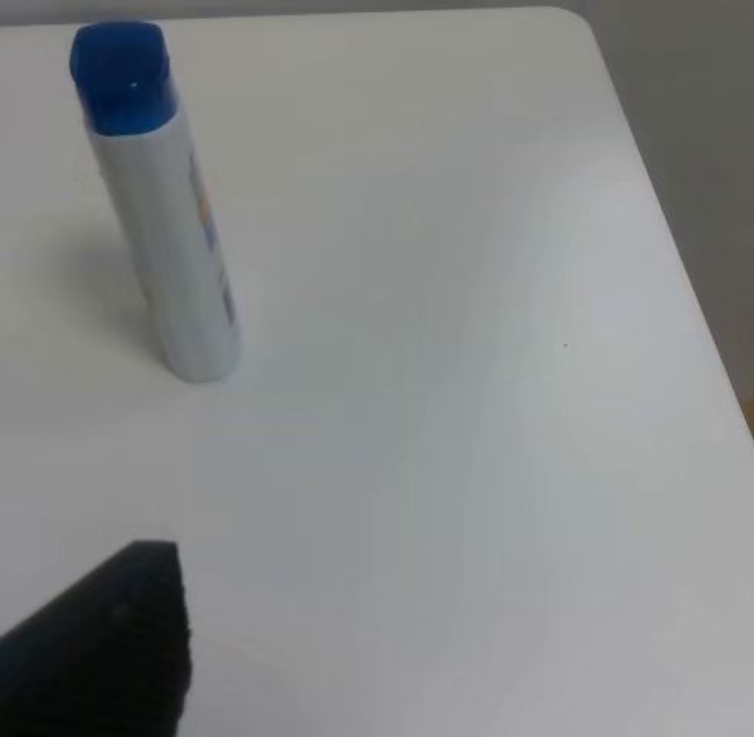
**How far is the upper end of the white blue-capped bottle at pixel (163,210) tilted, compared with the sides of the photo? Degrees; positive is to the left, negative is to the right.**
17

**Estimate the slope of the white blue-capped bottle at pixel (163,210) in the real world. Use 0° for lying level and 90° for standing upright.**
85°

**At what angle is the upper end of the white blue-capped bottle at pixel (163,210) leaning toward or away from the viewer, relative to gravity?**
away by 5°

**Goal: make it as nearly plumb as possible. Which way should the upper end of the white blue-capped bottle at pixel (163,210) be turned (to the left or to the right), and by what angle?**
turn it right by 2°

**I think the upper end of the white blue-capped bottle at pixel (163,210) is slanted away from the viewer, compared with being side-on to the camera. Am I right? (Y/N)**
N

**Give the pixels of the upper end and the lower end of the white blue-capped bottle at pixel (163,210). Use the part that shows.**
(105,22) and (216,379)

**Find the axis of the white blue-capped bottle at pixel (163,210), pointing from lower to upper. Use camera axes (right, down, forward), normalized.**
x=-0.08, y=-0.68, z=-0.73

